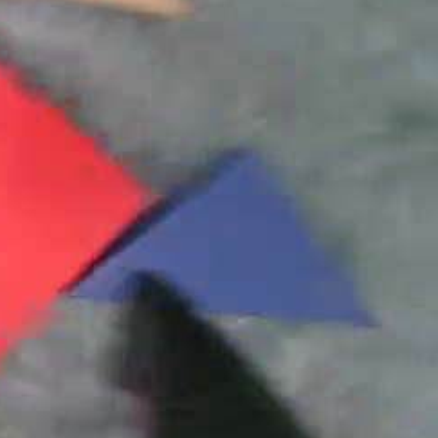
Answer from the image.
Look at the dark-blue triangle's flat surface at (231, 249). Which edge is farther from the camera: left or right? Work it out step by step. Normal (right, down, forward): x=0.35, y=0.35, z=-0.87
Result: Right.
